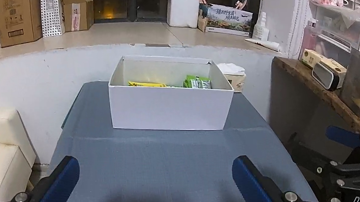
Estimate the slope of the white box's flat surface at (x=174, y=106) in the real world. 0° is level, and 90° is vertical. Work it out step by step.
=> Normal (right, down, forward): x=0.12, y=0.55, z=-0.82
Up: x=0.11, y=-0.84, z=-0.53
Result: 89 deg.
